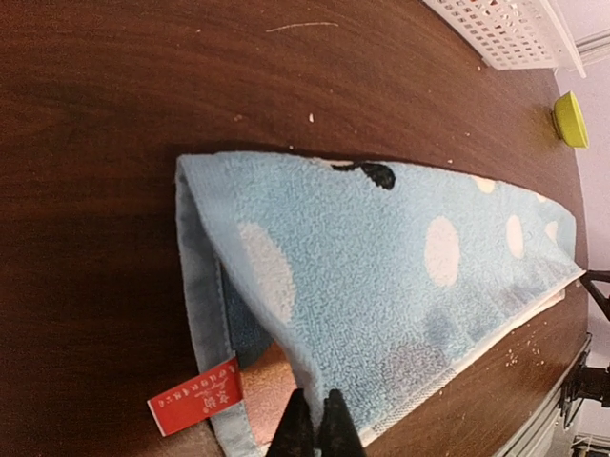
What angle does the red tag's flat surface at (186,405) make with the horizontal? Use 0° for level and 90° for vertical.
10°.
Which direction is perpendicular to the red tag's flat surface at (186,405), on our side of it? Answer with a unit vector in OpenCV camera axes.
x=0.38, y=-0.02, z=-0.92
